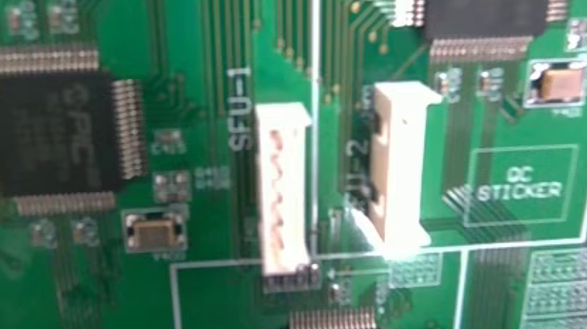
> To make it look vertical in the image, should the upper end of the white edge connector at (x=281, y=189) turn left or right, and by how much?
turn it 1 degree right
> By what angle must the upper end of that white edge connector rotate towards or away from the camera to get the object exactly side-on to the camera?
turn it 21 degrees away from the camera
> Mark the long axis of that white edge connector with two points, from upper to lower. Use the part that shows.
(x=279, y=103) and (x=283, y=276)
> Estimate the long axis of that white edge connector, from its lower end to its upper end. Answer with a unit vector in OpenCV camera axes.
[-0.02, -0.95, -0.32]
